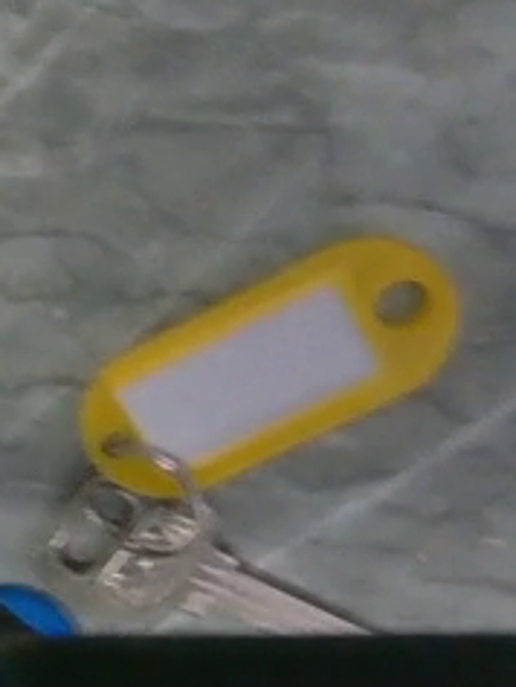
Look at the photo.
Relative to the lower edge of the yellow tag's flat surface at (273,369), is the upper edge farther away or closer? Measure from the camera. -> Closer.
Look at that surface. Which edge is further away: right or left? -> The right edge.
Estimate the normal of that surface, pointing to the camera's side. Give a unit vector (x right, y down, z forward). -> x=0.17, y=0.37, z=-0.92
